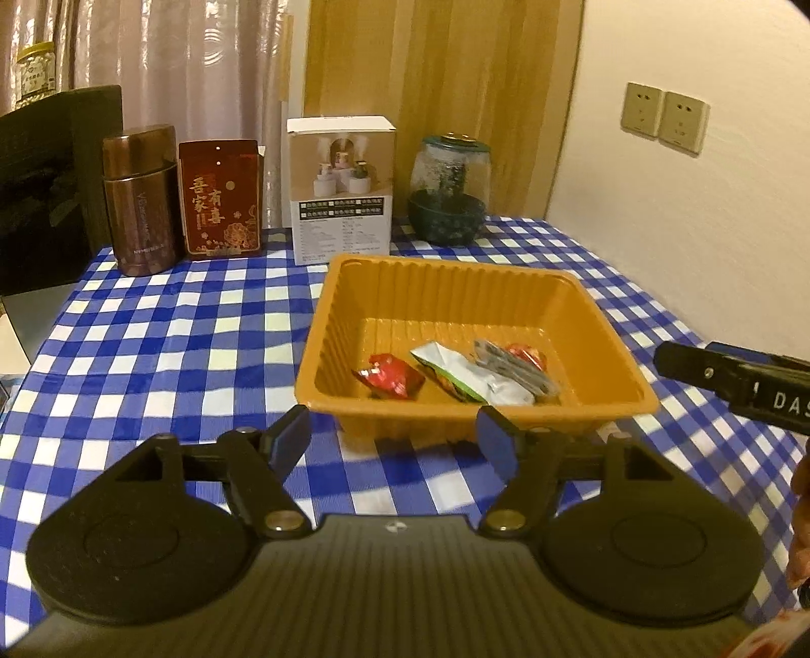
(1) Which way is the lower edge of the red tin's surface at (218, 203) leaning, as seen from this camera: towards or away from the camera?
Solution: away
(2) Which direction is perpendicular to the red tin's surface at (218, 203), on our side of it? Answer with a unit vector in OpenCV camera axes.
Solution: x=0.30, y=0.60, z=-0.74
